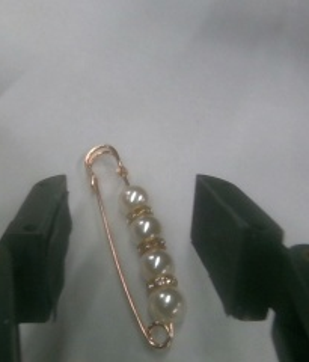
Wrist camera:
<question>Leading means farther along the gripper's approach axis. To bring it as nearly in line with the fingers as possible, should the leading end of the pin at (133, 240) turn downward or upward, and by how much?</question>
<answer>turn it downward by 36°</answer>
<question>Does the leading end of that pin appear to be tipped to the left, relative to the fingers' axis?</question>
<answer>yes</answer>
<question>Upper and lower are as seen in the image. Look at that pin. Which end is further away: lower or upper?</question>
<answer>the upper end</answer>
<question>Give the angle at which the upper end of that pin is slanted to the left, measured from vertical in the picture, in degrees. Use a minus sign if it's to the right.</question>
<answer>19</answer>
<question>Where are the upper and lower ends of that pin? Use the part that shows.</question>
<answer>(100, 145) and (170, 346)</answer>
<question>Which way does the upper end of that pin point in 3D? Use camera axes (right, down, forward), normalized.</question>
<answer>[-0.34, -0.78, 0.52]</answer>
